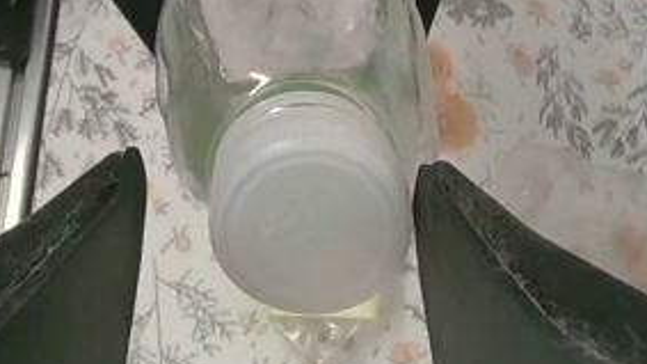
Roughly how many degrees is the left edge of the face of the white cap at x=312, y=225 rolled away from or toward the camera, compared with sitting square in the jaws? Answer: Toward the camera by 3 degrees.
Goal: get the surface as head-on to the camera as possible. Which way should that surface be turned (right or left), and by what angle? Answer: Turn it left by 4 degrees.
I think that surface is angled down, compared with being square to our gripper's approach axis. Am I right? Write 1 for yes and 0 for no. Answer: 0
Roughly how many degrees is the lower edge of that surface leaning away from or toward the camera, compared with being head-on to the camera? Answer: Away from the camera by 31 degrees.
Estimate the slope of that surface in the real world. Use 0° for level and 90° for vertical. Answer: 48 degrees.
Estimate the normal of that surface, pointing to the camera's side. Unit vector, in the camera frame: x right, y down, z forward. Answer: (0.08, 0.47, -0.88)
